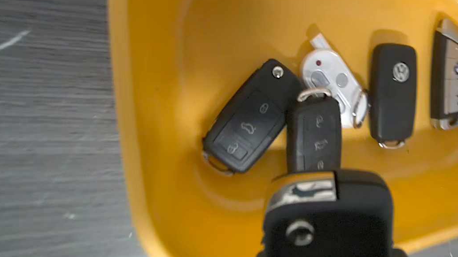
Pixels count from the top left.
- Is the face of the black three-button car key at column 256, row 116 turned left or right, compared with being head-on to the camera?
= Right.
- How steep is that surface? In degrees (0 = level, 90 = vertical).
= 2°.
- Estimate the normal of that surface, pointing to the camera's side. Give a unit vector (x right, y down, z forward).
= x=0.08, y=0.10, z=-0.99
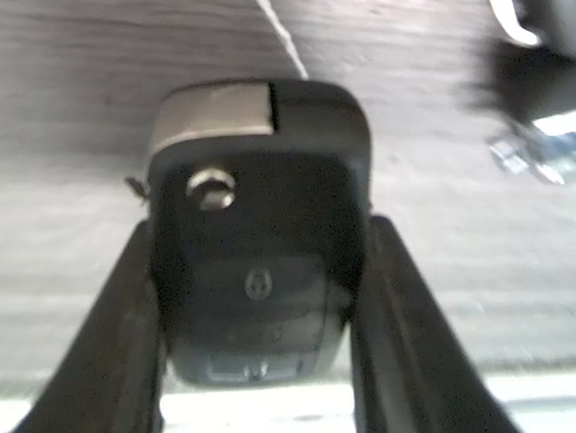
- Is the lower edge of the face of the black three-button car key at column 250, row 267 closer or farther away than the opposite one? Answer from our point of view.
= Farther away.
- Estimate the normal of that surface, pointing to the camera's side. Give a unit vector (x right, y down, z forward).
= x=0.12, y=0.66, z=-0.74
